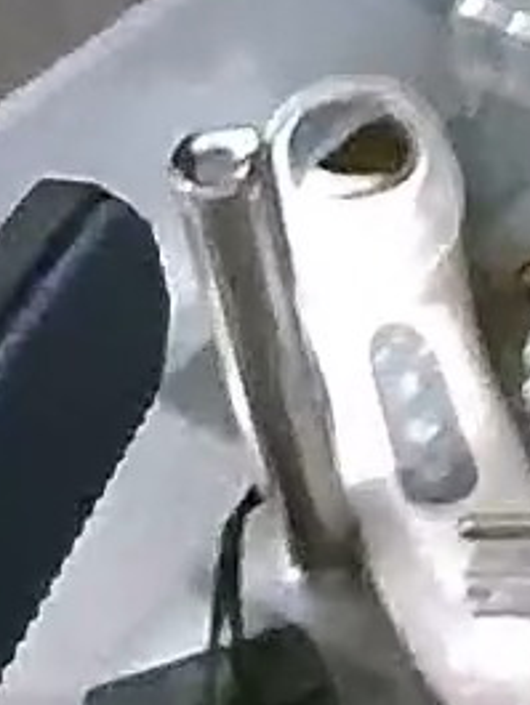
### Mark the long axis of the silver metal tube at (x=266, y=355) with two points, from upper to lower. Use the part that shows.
(x=211, y=128) and (x=332, y=578)

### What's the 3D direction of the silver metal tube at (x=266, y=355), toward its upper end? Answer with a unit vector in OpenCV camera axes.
(-0.16, -0.66, -0.73)

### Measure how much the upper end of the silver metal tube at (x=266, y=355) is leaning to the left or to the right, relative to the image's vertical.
15° to the left.

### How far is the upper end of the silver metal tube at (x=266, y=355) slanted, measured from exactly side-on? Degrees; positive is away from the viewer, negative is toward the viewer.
-49

